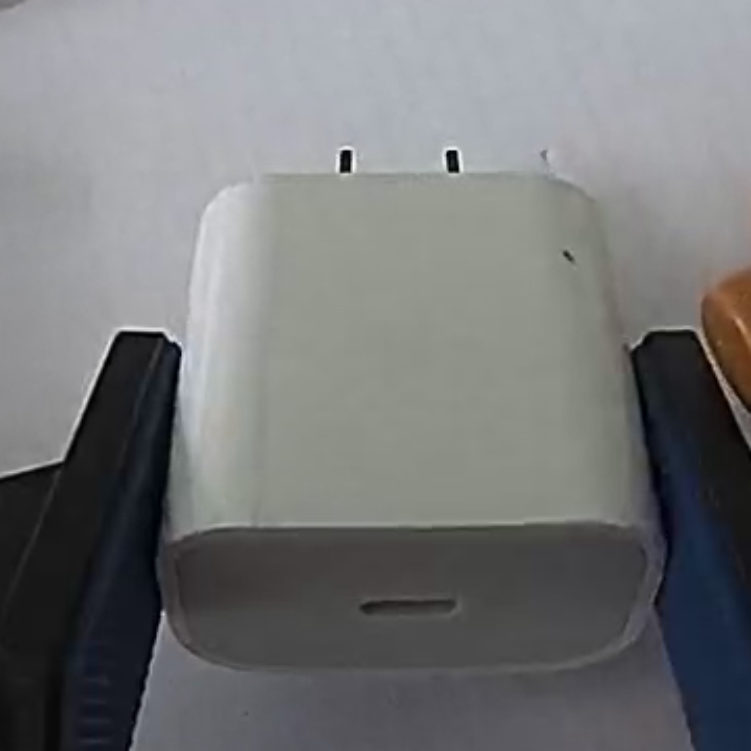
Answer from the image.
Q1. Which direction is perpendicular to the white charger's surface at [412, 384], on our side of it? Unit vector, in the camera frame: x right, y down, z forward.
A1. [0.00, -0.56, -0.83]

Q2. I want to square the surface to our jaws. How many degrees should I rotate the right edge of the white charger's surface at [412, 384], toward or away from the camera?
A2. 0°

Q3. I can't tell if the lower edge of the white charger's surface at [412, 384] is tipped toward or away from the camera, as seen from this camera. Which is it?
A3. Toward the camera

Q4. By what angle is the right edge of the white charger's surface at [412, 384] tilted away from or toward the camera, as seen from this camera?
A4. Away from the camera by 1°

